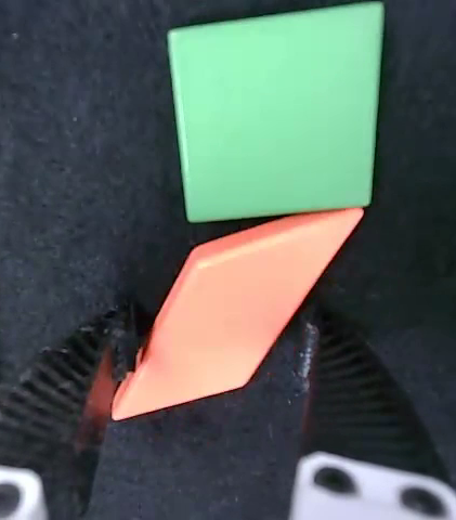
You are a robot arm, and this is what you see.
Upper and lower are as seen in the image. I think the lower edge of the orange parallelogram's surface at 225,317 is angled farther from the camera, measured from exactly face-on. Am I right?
yes

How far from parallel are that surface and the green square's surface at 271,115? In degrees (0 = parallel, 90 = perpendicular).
7 degrees

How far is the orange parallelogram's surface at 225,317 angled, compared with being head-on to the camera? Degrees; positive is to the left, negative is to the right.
-8

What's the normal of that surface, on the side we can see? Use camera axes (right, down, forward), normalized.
(0.12, 0.54, -0.83)

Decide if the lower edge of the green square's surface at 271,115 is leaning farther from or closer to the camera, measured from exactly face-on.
farther

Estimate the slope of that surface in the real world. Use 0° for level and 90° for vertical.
1 degree

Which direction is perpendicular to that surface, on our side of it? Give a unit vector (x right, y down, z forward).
(0.06, 0.45, -0.89)

